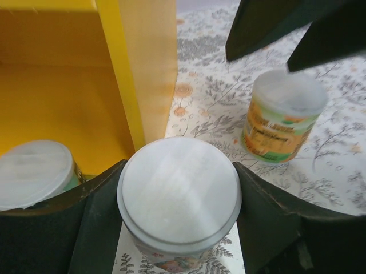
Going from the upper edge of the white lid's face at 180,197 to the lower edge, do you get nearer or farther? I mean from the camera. nearer
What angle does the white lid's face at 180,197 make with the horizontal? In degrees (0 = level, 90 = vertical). 3°
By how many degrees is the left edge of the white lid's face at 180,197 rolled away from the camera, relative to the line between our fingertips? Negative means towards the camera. -1
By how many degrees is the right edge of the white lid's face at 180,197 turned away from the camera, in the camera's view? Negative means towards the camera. 1
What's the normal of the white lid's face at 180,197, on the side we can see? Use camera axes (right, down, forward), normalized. x=0.02, y=-0.64, z=-0.77
